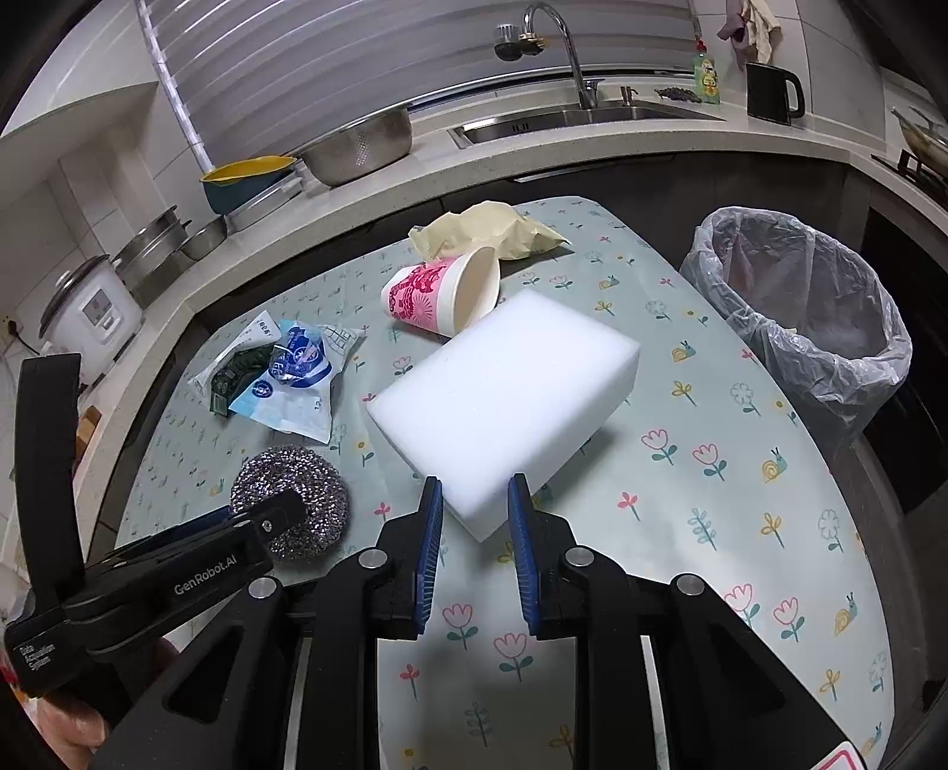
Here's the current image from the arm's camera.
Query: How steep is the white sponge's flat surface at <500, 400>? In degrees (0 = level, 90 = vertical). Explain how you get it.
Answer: Normal (right, down, forward): (-0.22, -0.62, -0.75)
Up: (-0.29, -0.65, -0.70)
Result: 5°
